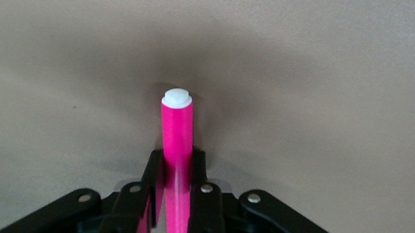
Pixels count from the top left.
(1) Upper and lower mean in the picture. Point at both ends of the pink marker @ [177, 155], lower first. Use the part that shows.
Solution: [178, 232] and [177, 88]
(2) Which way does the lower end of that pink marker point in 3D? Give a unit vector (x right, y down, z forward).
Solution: [-0.03, 0.86, 0.51]
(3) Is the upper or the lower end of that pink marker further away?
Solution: Lower
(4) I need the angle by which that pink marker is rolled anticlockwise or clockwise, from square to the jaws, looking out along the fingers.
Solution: Clockwise by 2 degrees
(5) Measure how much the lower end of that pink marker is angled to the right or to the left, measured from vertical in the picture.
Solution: 0 degrees
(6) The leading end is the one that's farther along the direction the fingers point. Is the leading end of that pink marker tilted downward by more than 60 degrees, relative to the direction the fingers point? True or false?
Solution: True
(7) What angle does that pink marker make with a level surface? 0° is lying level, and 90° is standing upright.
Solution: 4 degrees
